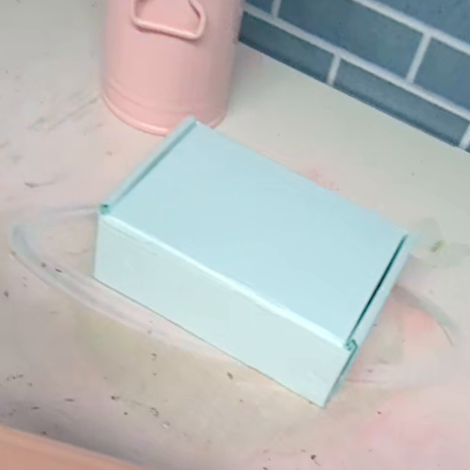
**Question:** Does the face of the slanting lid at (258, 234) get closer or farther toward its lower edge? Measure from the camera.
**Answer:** Closer

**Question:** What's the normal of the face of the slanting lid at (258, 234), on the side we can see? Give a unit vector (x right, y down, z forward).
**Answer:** (0.20, -0.74, -0.64)

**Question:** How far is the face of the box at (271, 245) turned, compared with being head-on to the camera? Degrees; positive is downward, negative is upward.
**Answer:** -49

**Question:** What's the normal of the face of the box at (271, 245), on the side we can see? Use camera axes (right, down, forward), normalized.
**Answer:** (0.20, -0.74, -0.64)

